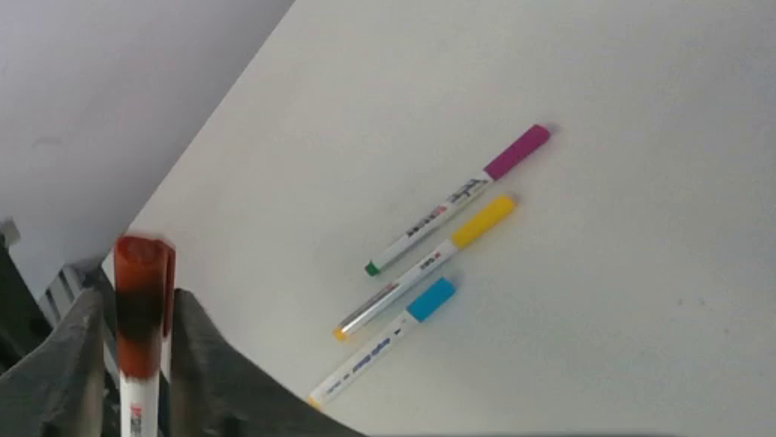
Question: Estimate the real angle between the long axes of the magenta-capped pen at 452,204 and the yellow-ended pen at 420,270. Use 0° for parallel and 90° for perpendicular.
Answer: 1°

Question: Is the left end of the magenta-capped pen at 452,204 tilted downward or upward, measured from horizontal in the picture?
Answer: downward

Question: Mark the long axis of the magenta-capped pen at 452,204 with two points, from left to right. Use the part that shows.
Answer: 368,272 and 545,128

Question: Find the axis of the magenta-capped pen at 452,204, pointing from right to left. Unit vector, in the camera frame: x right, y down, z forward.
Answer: x=-0.74, y=0.66, z=0.12

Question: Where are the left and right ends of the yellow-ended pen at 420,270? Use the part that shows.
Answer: 335,336 and 511,199

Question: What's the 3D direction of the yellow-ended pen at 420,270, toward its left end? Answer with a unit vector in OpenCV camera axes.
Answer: x=-0.74, y=0.66, z=0.13

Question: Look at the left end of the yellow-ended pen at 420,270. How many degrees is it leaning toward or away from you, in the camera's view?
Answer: away from me by 9°

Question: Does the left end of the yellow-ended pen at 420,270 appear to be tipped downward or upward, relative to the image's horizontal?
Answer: downward

